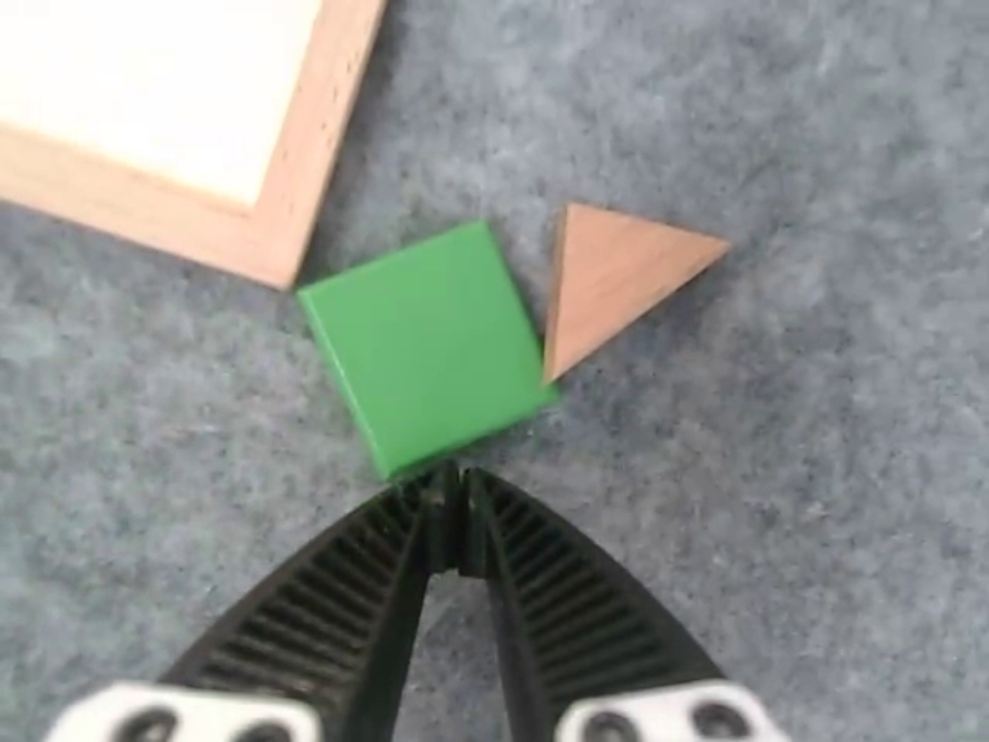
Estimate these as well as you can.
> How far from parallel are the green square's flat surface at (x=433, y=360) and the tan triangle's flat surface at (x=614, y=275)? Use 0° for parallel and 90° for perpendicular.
2 degrees
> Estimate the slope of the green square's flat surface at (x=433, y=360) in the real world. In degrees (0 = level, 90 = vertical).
2 degrees
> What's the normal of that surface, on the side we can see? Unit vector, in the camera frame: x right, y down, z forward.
x=0.20, y=0.00, z=-0.98
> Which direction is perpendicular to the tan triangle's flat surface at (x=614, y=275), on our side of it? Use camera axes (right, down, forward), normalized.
x=0.18, y=-0.03, z=-0.98
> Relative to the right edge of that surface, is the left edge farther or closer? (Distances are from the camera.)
Closer
